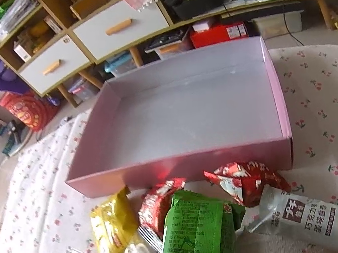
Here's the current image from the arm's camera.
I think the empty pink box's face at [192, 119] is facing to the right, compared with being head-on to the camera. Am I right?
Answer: No.
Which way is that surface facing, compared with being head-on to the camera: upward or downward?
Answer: Upward.
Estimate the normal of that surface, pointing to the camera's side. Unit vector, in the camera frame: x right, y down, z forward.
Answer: [-0.42, -0.64, -0.64]
